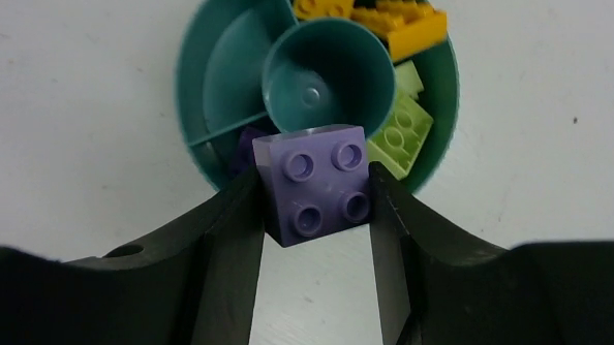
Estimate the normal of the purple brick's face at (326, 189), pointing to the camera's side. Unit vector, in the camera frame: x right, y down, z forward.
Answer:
x=0.27, y=0.07, z=-0.96
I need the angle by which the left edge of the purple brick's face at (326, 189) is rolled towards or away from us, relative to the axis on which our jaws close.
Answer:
towards by 20°
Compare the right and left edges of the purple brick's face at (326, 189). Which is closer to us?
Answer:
left
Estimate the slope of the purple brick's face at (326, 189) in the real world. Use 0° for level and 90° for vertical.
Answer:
11°
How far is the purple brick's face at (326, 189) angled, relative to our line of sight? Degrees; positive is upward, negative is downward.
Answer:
-6
